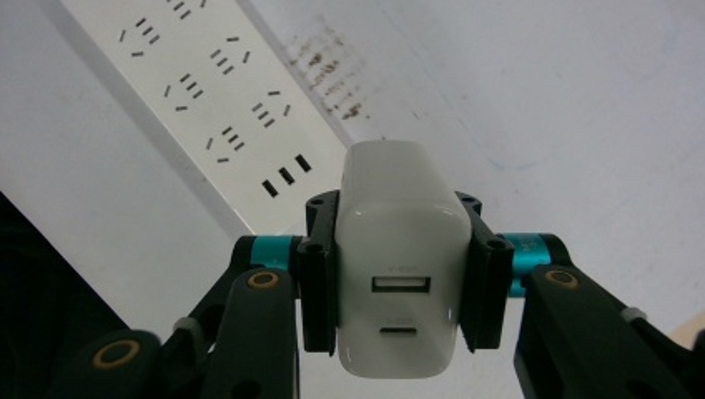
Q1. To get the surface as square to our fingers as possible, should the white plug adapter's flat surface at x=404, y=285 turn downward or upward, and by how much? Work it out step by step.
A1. Normal (right, down, forward): (-0.01, 0.33, -0.94)
Fingers: (-0.01, -0.30, 0.96)
Result: Turn it up by 2°.

